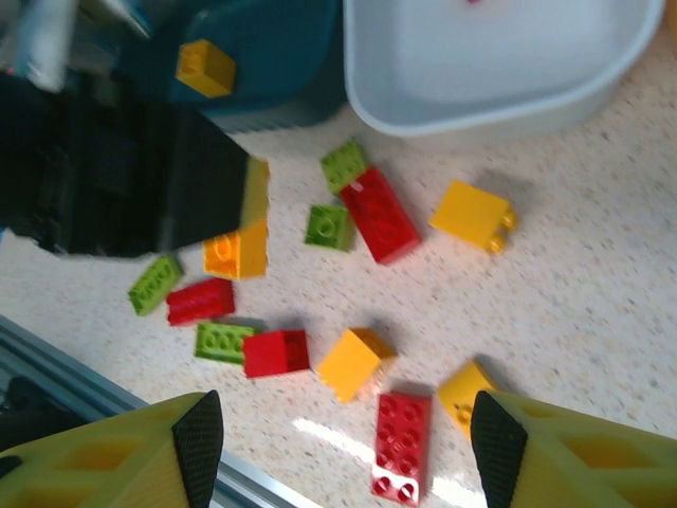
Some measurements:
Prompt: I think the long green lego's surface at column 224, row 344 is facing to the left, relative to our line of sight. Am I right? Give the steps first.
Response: Normal (right, down, forward): x=-0.46, y=-0.15, z=-0.88
Result: Yep.

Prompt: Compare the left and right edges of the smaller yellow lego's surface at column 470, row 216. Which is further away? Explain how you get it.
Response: Normal (right, down, forward): x=-0.48, y=-0.14, z=-0.87
Result: The left edge.

